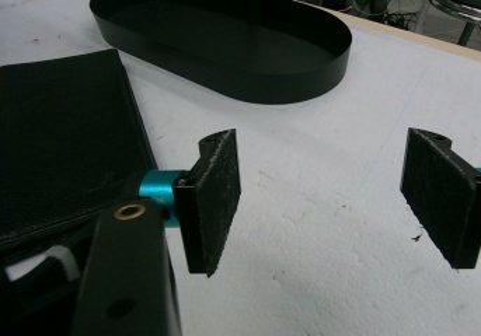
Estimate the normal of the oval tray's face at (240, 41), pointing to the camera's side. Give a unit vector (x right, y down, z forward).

x=-0.09, y=-0.66, z=-0.74

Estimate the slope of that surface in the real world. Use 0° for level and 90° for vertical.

1°

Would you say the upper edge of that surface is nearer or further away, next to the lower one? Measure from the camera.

Further away

